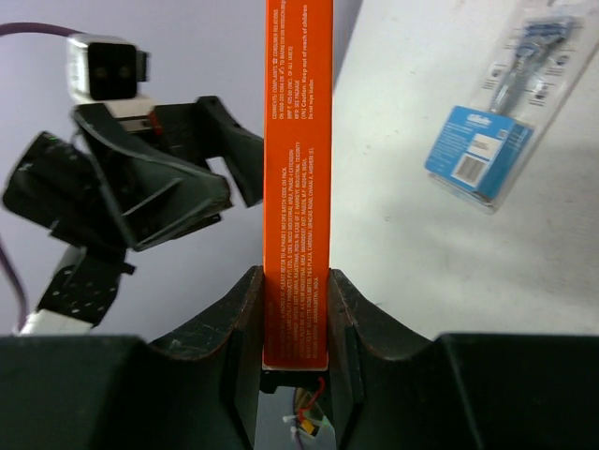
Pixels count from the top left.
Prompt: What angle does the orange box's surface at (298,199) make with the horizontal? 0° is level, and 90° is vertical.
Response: 68°

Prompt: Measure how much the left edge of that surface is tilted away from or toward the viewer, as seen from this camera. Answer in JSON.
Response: {"direction": "toward", "degrees": 1}

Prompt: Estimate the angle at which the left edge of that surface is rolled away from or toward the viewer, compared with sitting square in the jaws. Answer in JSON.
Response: {"direction": "toward", "degrees": 1}

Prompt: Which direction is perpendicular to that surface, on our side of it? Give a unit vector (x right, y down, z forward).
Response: [0.02, 0.04, -1.00]

